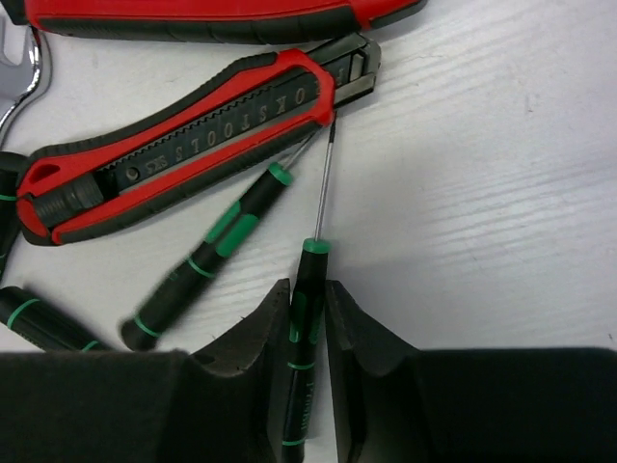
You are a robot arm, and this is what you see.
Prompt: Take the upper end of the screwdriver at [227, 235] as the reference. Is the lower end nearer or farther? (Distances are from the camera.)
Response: farther

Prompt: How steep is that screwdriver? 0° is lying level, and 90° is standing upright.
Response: 4°

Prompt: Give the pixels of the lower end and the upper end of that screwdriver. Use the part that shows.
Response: [131, 349] and [315, 131]

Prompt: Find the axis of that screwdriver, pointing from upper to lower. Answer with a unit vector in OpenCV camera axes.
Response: (-0.66, 0.71, 0.24)

